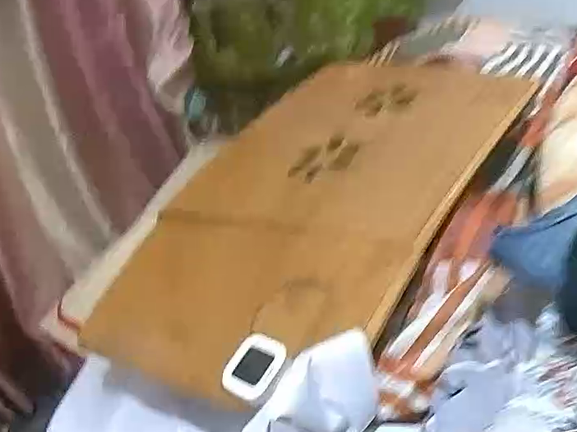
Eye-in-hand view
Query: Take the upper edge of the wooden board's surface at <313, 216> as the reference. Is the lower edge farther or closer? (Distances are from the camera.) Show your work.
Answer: Normal (right, down, forward): [-0.30, -0.77, -0.56]
Result: closer
